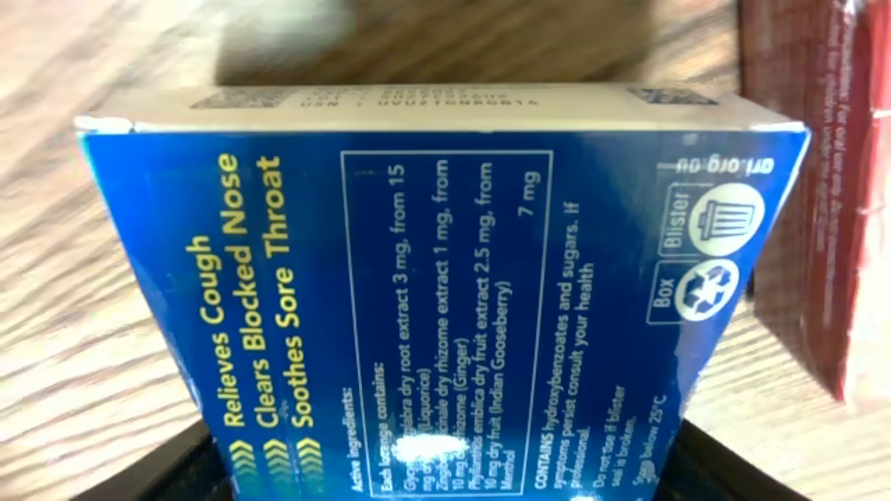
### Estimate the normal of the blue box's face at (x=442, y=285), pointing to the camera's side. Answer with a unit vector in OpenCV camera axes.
[0.01, 0.42, -0.91]

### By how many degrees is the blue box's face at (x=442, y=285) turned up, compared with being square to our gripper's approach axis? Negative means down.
0

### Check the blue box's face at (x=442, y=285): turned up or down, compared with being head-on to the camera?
down

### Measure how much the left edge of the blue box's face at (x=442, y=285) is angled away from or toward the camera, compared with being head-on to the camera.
0°

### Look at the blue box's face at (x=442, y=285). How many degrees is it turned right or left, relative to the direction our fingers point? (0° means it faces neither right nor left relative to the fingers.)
right by 1°

